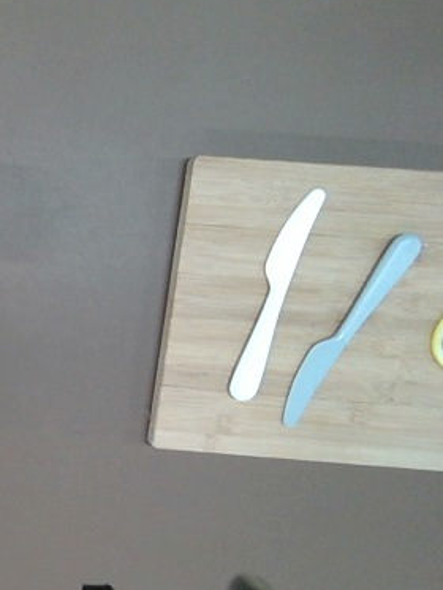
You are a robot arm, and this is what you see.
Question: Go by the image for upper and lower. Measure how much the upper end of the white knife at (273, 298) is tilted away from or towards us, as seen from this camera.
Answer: away by 2 deg

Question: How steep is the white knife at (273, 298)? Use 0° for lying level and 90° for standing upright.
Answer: 0 deg

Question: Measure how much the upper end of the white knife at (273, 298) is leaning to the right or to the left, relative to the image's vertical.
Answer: right by 18 deg

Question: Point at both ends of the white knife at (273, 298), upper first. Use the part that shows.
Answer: (308, 187) and (240, 400)

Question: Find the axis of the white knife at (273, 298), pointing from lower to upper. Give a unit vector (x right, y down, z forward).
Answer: x=0.25, y=-0.97, z=0.02

